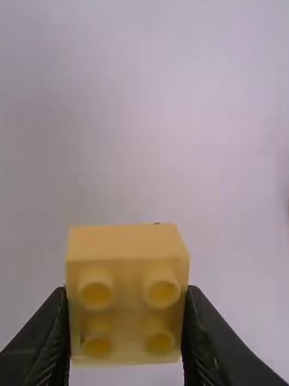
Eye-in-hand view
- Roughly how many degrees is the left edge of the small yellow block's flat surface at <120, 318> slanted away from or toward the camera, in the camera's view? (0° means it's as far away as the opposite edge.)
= 0°
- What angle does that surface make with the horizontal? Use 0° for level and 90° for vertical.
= 8°
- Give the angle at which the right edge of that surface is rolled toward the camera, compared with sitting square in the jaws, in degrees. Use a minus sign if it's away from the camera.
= 0
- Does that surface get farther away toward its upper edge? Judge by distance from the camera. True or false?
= False
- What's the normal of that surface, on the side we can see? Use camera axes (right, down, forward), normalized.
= [0.06, 0.37, -0.93]
